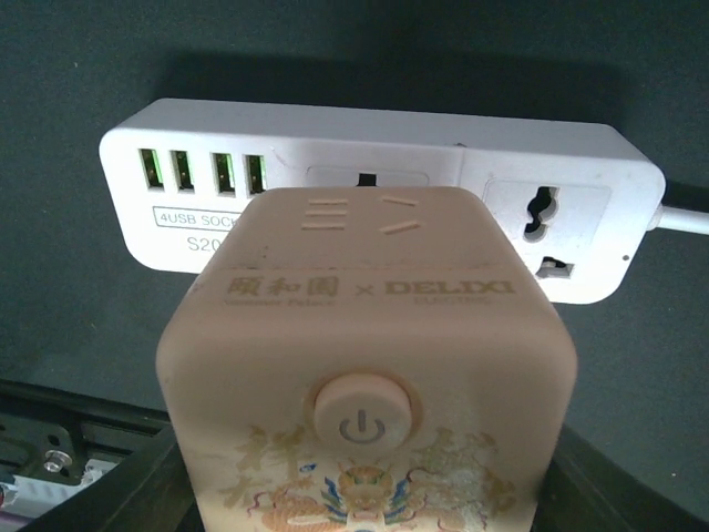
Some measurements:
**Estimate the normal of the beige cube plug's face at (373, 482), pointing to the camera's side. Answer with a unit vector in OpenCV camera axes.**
x=-0.01, y=0.43, z=-0.90

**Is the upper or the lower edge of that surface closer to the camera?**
Upper

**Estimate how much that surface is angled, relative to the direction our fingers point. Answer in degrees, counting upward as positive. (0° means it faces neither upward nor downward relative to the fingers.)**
0

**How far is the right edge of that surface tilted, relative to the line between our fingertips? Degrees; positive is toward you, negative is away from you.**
0

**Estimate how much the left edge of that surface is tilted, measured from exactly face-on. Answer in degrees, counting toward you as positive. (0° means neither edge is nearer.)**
2

